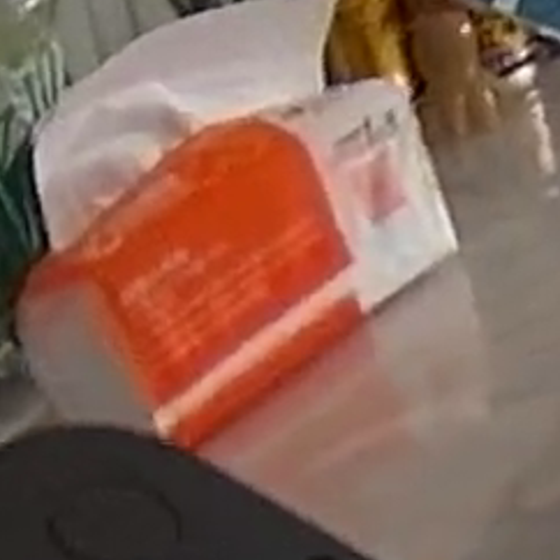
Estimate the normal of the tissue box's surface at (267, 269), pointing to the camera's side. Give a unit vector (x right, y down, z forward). x=0.46, y=-0.07, z=-0.89
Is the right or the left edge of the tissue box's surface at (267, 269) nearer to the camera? The left edge.
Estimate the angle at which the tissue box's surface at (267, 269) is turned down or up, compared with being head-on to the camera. Up by 5 degrees.
